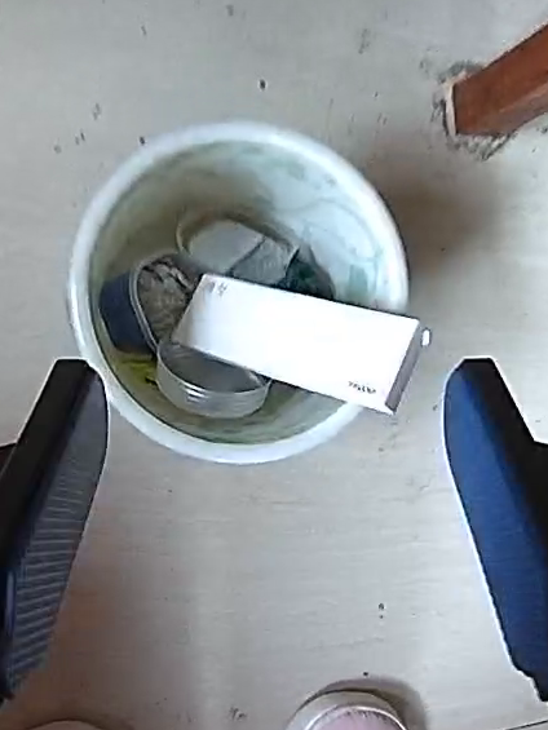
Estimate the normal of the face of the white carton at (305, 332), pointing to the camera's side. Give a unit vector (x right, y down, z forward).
(-0.54, -0.13, -0.83)

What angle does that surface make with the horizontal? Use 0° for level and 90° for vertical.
48°

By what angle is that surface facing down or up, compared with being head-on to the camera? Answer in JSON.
{"direction": "up", "degrees": 11}

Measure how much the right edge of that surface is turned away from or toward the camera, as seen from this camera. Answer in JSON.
{"direction": "toward", "degrees": 31}

